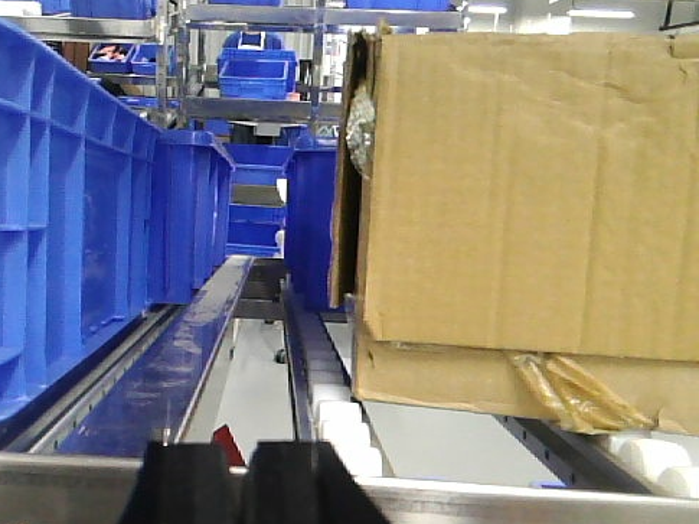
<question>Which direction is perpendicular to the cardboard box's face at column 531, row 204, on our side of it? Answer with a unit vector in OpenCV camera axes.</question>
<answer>x=0.01, y=0.04, z=-1.00</answer>
